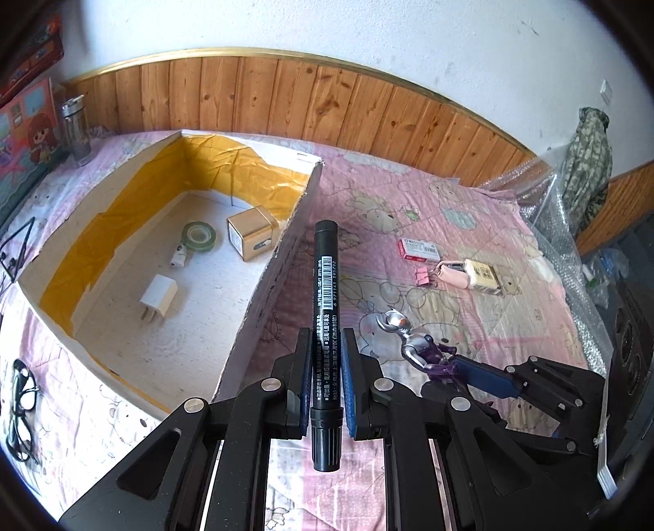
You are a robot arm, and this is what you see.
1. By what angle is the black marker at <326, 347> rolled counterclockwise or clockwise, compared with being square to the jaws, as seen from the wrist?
0 deg.
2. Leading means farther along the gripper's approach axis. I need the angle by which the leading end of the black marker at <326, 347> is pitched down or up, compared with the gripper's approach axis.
52 deg up.
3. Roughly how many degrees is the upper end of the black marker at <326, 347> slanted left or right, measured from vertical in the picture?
0 deg.
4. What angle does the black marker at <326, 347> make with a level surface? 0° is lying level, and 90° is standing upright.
15 deg.
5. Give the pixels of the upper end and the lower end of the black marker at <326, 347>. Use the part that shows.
<326, 220> and <326, 471>
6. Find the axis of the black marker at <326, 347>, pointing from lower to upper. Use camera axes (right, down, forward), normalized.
[0.00, -0.91, 0.41]
